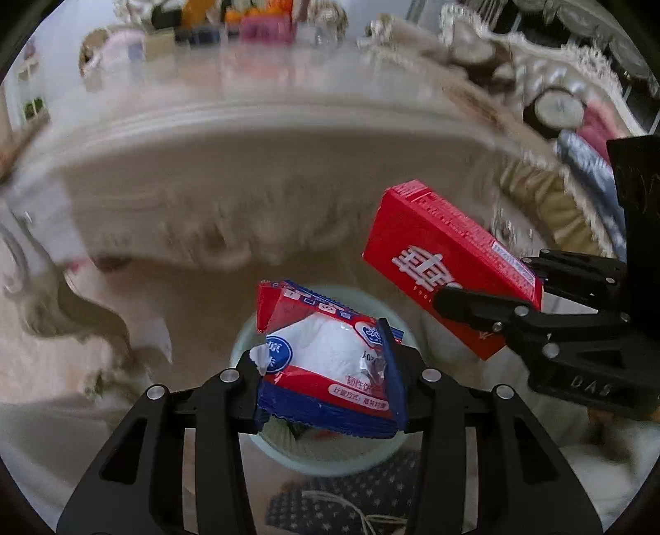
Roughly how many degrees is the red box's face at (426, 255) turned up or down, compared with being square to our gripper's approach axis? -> 8° down.
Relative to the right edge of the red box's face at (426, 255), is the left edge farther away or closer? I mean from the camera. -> Farther away.
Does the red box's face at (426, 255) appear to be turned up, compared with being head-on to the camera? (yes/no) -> No.
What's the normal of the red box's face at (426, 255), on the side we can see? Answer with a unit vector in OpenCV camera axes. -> x=-0.68, y=0.28, z=-0.67
